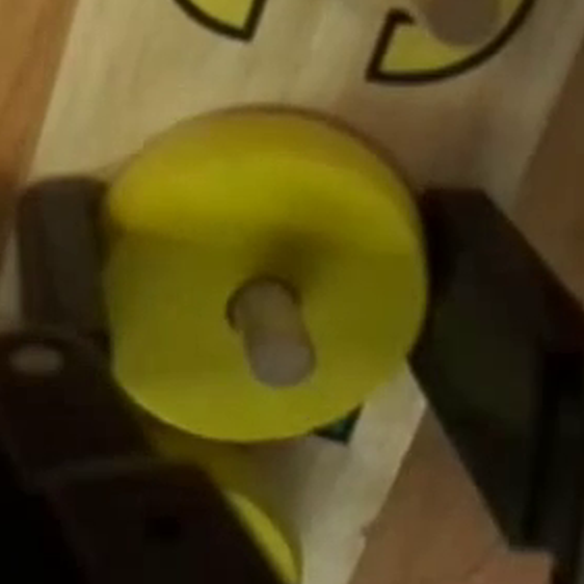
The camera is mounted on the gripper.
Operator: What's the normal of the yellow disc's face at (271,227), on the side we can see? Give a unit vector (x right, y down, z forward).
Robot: [0.10, 0.43, -0.90]
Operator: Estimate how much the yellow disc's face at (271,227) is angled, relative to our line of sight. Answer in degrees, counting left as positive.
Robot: -6
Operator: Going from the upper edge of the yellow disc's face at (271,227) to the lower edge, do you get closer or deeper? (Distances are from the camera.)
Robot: deeper
